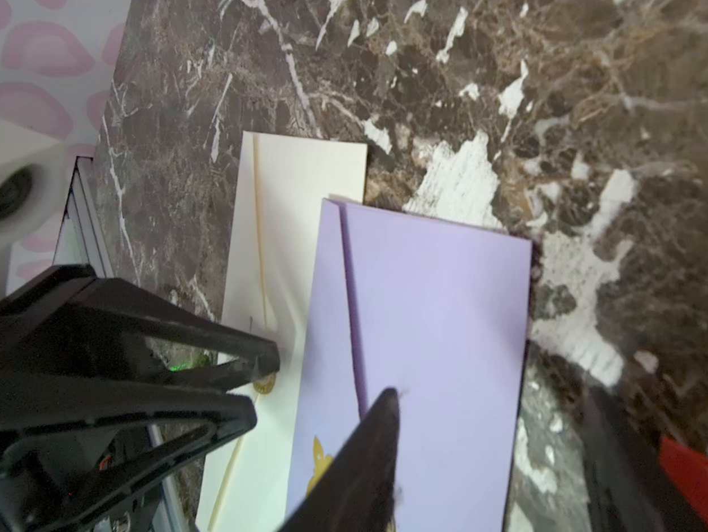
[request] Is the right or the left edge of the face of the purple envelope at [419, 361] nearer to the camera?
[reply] The right edge.
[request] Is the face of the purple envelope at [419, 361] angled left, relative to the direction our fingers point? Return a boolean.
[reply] True
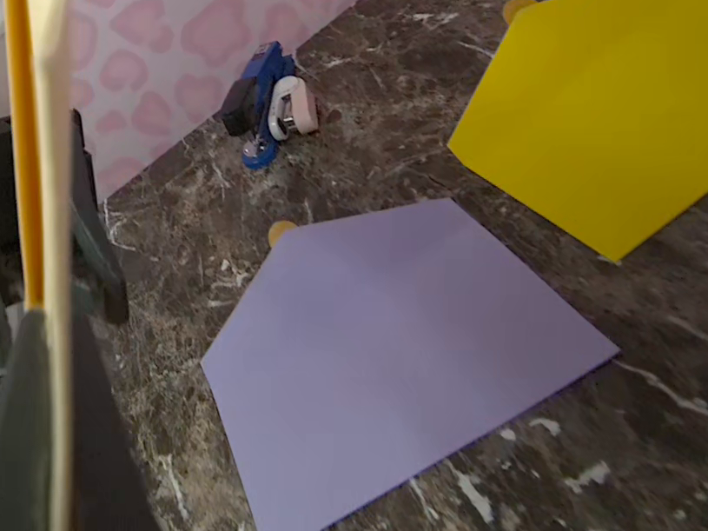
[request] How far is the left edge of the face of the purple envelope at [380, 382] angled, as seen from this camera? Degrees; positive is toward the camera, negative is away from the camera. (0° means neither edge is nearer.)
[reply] -22
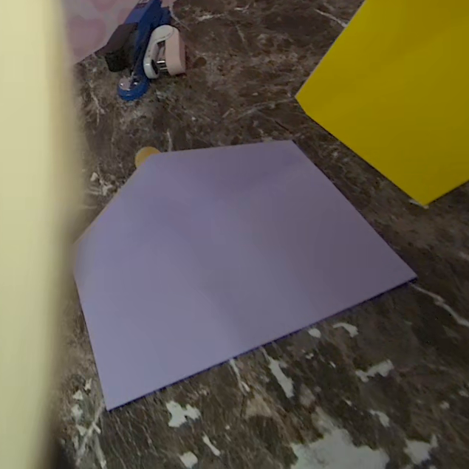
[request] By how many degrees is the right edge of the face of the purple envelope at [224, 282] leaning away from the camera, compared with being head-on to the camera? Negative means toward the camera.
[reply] -18
